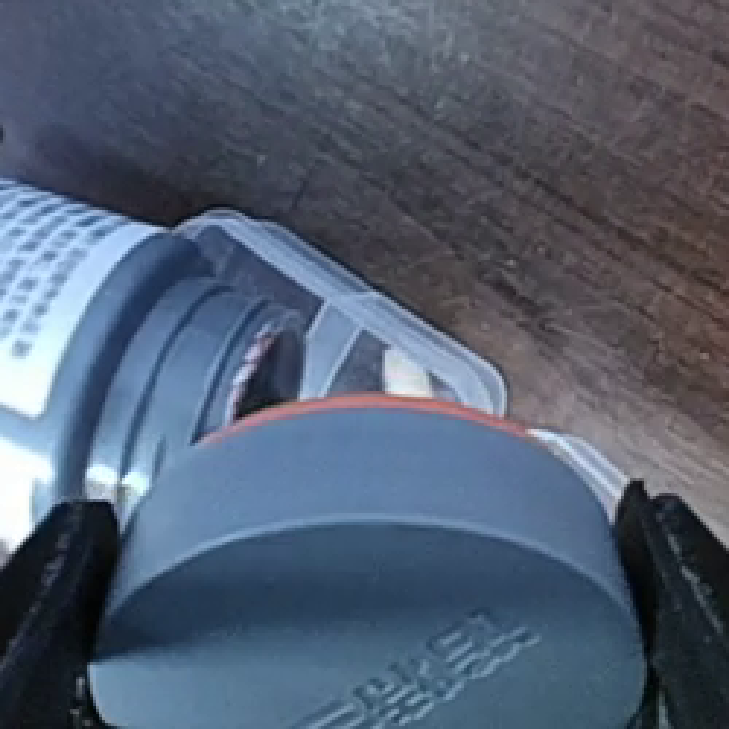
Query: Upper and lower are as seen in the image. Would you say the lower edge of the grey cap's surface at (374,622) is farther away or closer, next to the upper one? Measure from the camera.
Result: farther away
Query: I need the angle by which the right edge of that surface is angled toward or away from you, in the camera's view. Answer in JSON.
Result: {"direction": "none", "degrees": 0}
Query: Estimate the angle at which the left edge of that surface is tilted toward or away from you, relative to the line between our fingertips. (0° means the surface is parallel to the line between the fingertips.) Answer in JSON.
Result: {"direction": "none", "degrees": 0}
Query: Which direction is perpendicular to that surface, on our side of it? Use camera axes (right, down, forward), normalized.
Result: (0.00, 0.48, -0.88)
